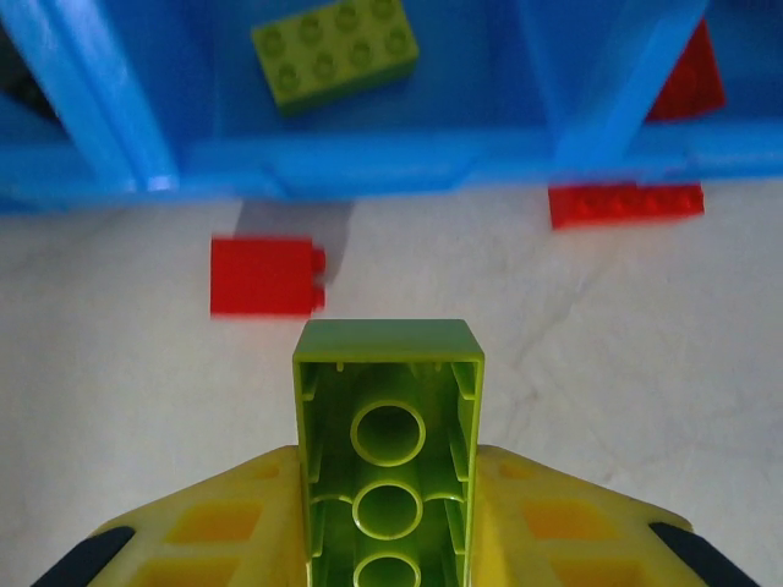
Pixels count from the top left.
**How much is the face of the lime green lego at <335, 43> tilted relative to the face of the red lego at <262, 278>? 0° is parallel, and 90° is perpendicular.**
2°

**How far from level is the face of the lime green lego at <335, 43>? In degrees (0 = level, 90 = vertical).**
2°

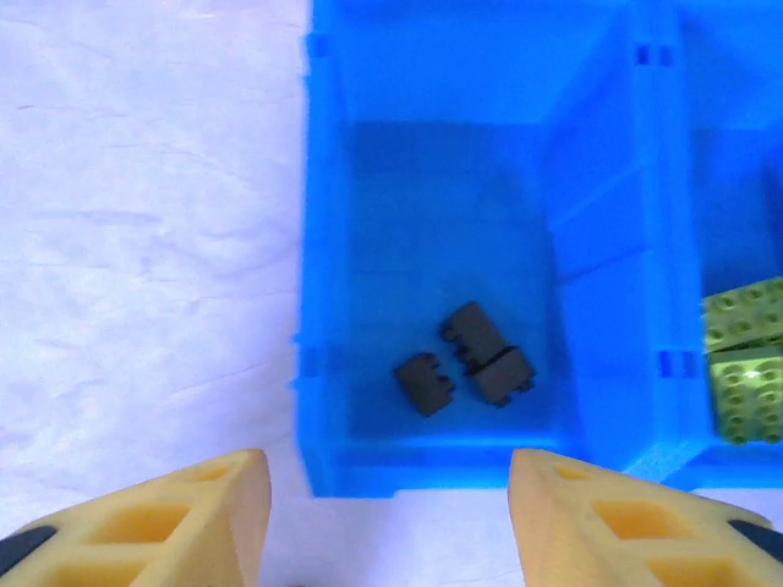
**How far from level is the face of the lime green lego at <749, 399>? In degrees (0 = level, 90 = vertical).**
27°

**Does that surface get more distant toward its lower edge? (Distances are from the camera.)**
yep

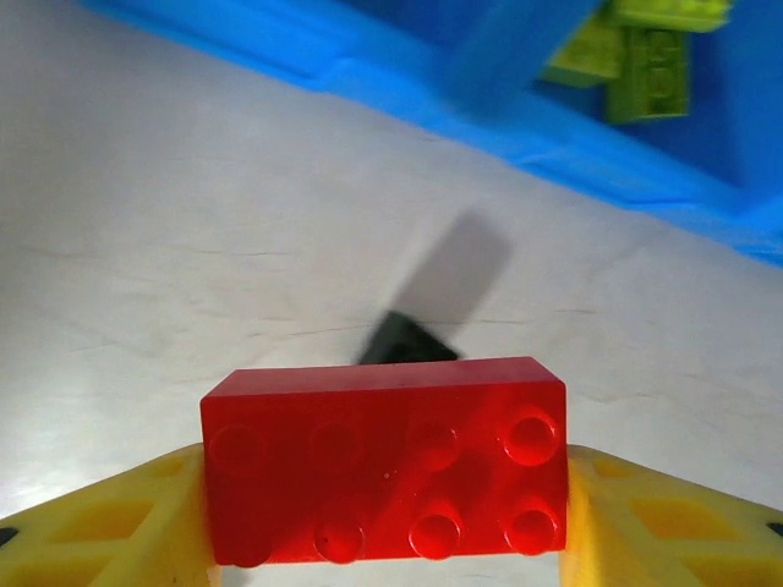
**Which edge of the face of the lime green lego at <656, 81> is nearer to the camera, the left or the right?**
the left edge

